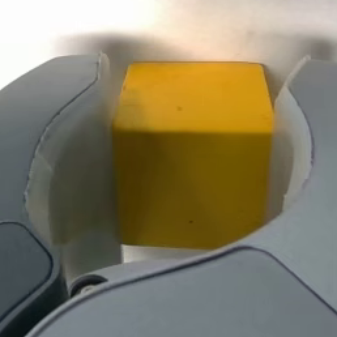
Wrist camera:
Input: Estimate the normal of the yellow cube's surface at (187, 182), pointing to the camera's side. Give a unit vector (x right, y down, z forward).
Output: x=-0.05, y=0.51, z=-0.86
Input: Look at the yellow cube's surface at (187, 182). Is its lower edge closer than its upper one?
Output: No
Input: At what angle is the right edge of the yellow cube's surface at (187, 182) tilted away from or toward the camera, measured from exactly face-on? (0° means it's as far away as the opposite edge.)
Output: 1° toward
